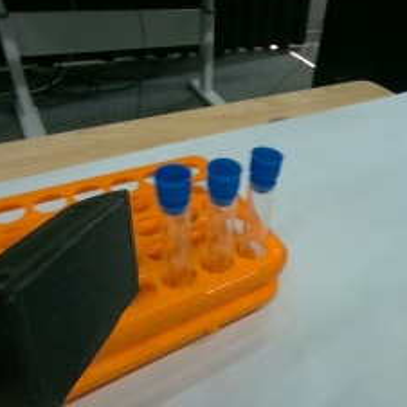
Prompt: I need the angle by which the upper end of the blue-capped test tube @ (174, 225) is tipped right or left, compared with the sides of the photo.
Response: Left by 2 degrees

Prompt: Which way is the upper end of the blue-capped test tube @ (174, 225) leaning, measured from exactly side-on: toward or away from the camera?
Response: Toward

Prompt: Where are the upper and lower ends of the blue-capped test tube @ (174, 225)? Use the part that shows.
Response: (172, 164) and (177, 288)

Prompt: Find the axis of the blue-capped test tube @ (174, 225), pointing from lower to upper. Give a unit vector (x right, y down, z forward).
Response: (0.01, -0.74, -0.68)

